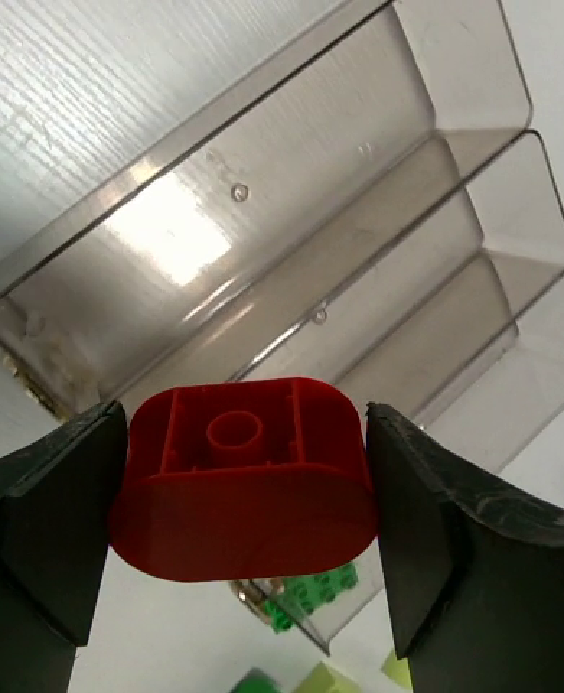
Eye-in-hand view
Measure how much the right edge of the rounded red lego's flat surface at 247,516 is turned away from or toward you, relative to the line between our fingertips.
0 degrees
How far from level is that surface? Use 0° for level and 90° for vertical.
28 degrees
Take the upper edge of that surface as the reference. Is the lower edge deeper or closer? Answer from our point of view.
Deeper
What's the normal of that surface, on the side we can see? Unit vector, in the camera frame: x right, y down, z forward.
(0.02, 0.53, -0.85)
